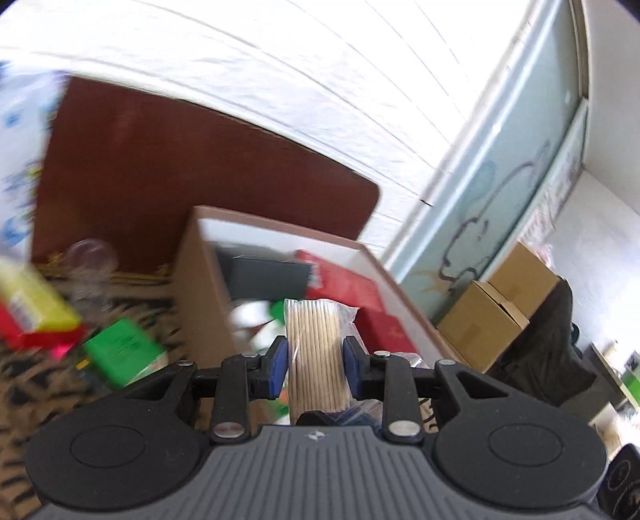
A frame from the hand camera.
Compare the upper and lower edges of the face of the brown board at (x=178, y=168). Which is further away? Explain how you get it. Normal (right, down, forward): [0.53, 0.58, -0.63]
Result: lower
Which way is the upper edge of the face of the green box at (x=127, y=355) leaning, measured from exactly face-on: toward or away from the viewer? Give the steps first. Normal (right, down, forward): [0.49, -0.75, -0.44]
Result: away
